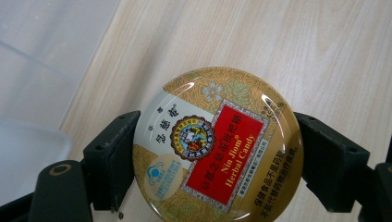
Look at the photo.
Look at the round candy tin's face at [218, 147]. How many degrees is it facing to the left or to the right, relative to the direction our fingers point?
1 degree left
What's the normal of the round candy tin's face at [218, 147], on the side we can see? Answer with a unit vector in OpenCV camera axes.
[-0.02, -0.02, -1.00]
